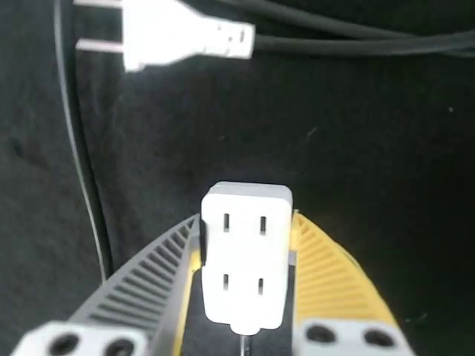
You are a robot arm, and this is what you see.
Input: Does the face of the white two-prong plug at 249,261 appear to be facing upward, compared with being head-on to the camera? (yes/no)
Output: No.
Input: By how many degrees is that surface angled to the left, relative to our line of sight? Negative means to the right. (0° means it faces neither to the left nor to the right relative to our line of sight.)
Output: 3
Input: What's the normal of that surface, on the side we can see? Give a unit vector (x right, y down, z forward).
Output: x=-0.08, y=0.30, z=-0.95
